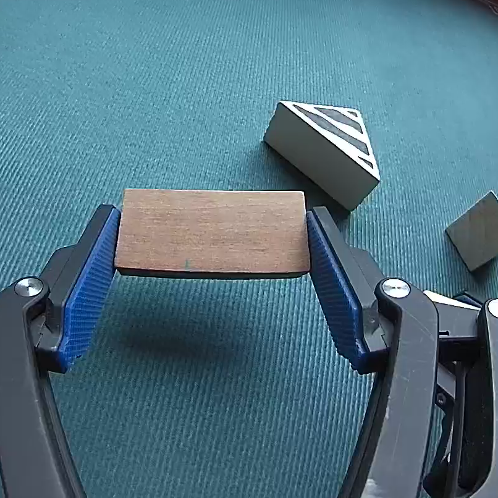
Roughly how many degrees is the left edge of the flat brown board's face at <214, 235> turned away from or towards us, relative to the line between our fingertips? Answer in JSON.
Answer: {"direction": "none", "degrees": 0}
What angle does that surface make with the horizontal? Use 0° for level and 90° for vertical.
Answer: 12 deg
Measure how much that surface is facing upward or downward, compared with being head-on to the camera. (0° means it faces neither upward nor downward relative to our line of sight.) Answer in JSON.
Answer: {"direction": "up", "degrees": 15}
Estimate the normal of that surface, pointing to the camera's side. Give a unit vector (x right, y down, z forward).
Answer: [0.10, -0.22, -0.97]
